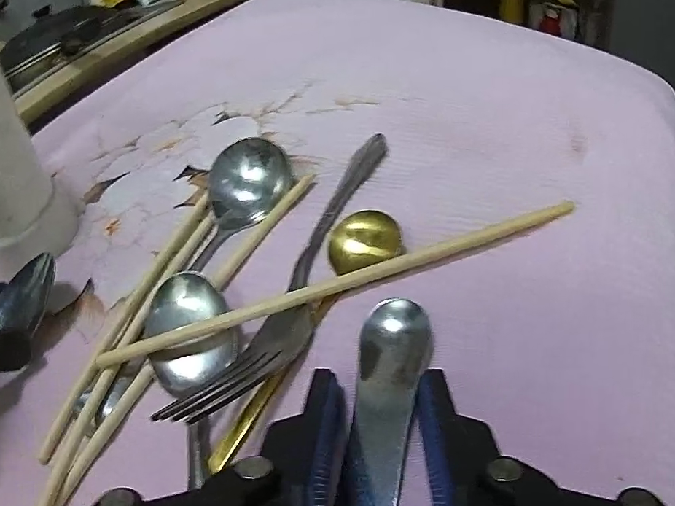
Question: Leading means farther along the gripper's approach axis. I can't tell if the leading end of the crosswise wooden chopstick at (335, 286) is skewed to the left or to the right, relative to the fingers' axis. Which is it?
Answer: Right

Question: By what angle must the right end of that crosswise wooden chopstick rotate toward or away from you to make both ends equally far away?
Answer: Turn it 9 deg toward me

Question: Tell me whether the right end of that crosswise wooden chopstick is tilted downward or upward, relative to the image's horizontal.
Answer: Up

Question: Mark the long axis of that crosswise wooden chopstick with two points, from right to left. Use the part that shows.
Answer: (575, 206) and (96, 363)

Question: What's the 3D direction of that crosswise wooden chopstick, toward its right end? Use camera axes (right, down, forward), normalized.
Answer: [0.94, -0.30, 0.14]

